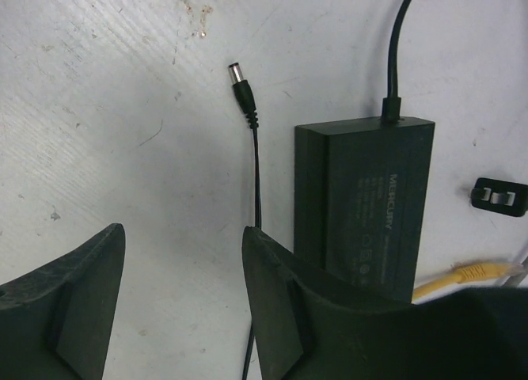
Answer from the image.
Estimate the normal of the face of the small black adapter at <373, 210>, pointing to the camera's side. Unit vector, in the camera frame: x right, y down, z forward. x=0.32, y=0.30, z=-0.90
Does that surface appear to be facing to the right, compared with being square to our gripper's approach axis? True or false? true
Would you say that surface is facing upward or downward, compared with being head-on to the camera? down
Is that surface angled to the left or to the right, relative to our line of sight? right
